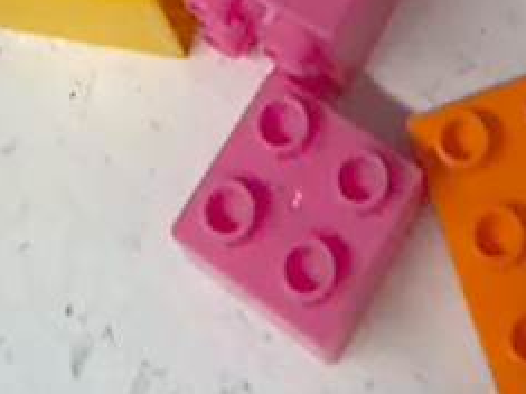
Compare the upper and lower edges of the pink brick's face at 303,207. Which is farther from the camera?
Upper
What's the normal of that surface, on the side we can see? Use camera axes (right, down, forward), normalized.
[-0.14, -0.19, -0.97]
